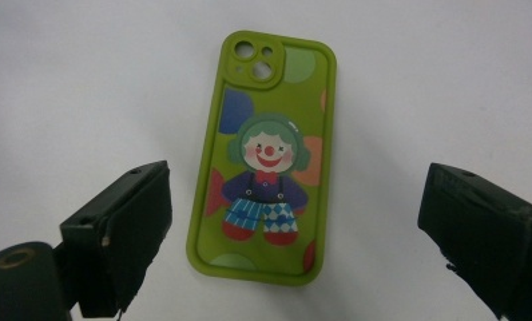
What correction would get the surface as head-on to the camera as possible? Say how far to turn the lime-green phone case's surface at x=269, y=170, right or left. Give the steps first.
Normal (right, down, forward): x=0.06, y=-0.22, z=-0.97
Result: turn it left by 4°
